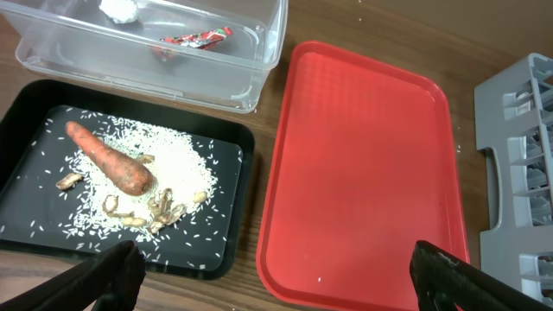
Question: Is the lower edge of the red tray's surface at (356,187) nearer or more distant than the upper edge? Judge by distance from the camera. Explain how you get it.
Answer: Normal (right, down, forward): (0.24, -0.39, -0.89)
Result: nearer

